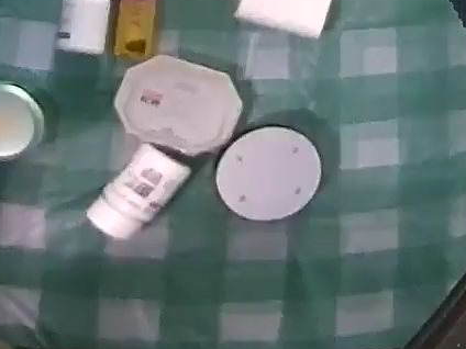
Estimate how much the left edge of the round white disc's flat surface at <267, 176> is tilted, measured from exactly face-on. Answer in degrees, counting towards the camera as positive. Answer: 10
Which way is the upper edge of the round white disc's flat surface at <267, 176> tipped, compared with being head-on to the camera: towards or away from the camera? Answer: towards the camera
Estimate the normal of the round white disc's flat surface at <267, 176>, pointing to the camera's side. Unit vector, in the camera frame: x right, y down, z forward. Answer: (0.13, 0.16, -0.98)
